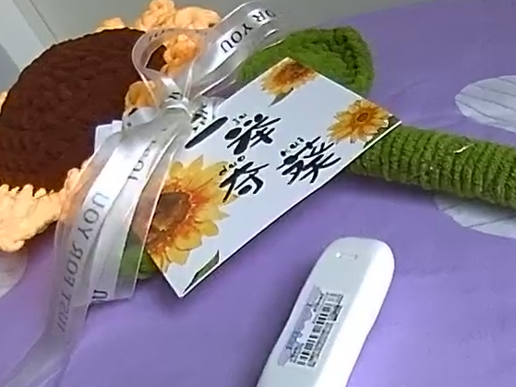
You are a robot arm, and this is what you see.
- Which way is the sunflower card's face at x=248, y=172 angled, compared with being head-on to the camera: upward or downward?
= Up.
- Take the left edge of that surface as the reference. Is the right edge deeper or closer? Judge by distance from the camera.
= Closer.
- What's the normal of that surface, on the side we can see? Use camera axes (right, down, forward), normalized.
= (-0.40, -0.63, -0.66)
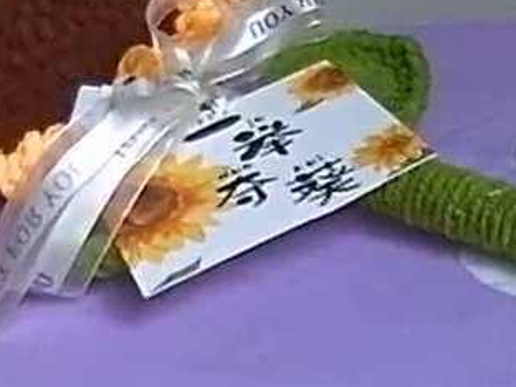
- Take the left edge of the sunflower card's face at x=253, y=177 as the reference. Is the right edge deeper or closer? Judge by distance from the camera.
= Closer.
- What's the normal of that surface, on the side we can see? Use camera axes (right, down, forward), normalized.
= (-0.25, -0.77, -0.58)
